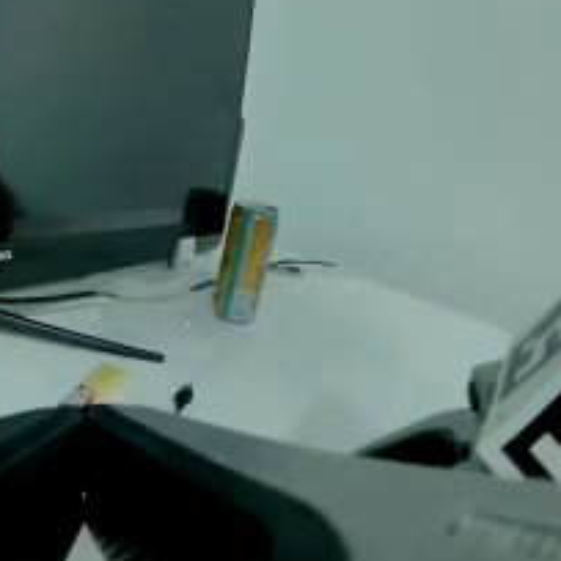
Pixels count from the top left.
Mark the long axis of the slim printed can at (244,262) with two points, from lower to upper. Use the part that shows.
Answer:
(230,321) and (257,203)
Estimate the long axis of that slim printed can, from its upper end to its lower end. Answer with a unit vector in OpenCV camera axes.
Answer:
(-0.24, 0.92, 0.30)
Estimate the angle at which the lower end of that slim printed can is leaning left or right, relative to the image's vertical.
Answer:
13° left
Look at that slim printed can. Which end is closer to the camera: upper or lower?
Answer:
Upper
